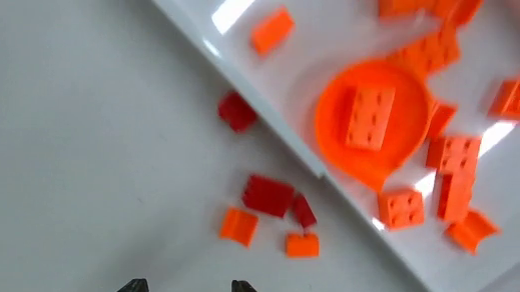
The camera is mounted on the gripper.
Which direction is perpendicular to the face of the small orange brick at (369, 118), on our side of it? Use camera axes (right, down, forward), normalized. [0.09, 0.04, -0.99]
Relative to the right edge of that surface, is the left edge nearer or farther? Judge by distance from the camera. nearer
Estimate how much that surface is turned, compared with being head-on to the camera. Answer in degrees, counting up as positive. 0
